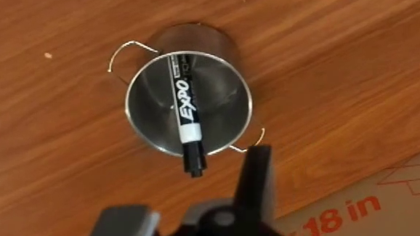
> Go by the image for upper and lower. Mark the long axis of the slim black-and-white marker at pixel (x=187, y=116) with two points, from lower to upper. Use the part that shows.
(x=197, y=177) and (x=177, y=54)
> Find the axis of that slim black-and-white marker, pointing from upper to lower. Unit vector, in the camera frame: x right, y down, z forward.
[0.16, 0.97, -0.20]
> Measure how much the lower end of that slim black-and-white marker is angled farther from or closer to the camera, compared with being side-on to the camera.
12 deg closer to the camera
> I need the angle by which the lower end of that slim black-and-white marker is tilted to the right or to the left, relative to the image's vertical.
9 deg to the right
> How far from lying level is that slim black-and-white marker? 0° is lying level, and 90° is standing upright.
41 deg
